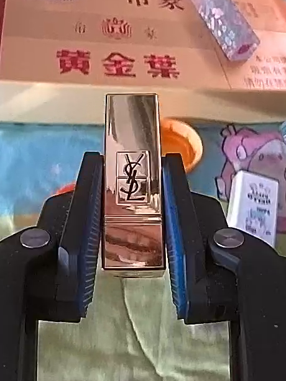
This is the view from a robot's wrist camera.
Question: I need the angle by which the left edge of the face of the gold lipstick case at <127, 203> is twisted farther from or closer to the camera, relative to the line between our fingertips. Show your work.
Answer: Normal (right, down, forward): [0.03, -0.24, -0.97]
Line between the fingertips: [1.00, 0.00, 0.03]
Result: 0 deg

